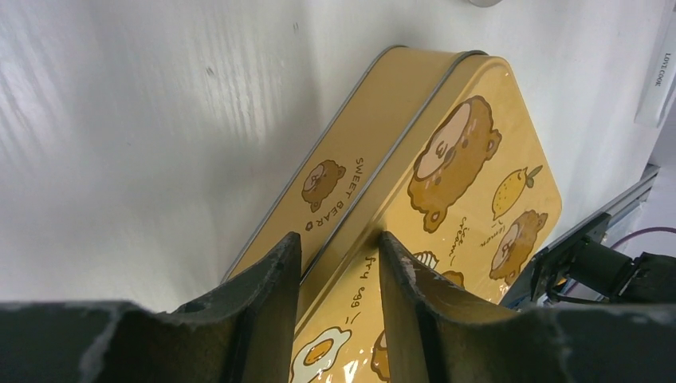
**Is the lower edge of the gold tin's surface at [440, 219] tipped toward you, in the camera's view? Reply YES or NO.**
NO

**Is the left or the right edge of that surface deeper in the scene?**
The right edge

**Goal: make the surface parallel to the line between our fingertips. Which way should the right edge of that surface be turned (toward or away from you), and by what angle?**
Turn it 34° toward me

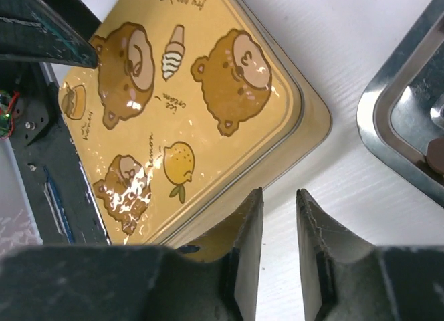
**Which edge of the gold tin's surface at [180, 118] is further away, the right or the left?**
The left edge

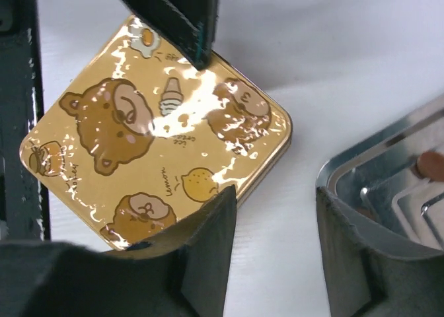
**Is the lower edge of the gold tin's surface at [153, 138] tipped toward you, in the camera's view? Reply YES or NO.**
YES

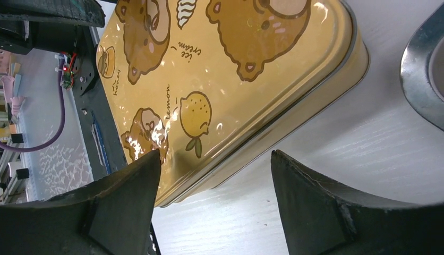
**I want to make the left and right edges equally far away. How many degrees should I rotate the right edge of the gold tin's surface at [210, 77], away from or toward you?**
Turn it 44° away from me

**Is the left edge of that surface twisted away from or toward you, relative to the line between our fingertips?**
Away from me

